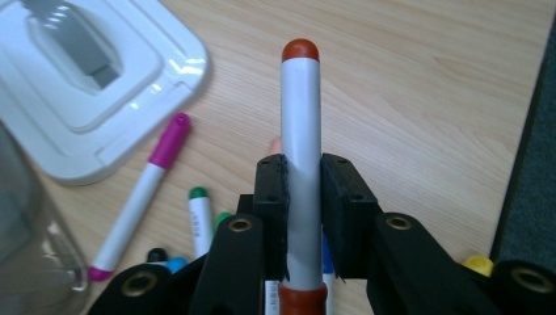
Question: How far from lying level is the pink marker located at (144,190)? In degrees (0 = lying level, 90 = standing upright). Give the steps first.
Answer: Ends: upper (185,114); lower (95,281)
Axis, lower to upper (right, down, forward): (0.39, -0.89, 0.22)
Up: (-0.03, -0.30, -0.95)
Result: 2°

